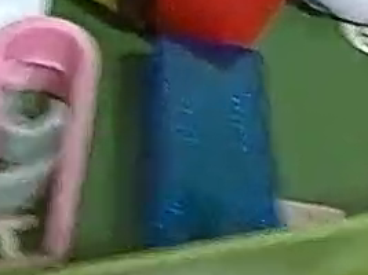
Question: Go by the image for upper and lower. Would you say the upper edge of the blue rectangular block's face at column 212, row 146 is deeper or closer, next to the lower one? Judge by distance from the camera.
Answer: Deeper

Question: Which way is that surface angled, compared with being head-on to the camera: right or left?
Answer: Right

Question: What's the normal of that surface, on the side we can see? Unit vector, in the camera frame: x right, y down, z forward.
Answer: [0.23, -0.65, -0.73]

